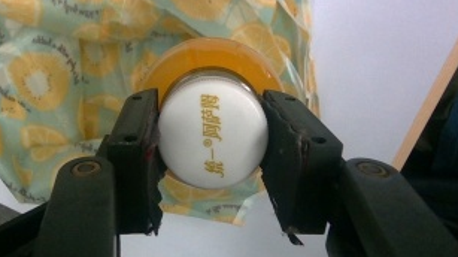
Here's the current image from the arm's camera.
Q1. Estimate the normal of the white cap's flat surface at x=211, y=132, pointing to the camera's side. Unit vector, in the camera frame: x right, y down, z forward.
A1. [0.06, 0.26, -0.96]

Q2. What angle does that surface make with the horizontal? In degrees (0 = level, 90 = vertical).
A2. 6 degrees

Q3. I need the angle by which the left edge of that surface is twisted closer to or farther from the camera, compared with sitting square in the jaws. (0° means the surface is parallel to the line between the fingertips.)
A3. farther by 5 degrees

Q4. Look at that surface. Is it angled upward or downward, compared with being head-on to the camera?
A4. down

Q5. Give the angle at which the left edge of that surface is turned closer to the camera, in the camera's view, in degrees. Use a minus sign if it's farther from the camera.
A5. 1

